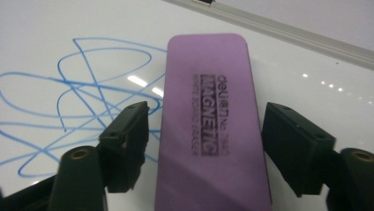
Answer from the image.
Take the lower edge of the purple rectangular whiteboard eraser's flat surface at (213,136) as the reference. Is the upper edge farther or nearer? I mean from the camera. farther
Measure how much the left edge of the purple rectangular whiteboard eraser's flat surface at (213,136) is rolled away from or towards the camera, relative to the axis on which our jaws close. away by 4°
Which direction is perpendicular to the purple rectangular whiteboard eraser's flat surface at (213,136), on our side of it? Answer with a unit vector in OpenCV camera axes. x=-0.05, y=-0.40, z=-0.92
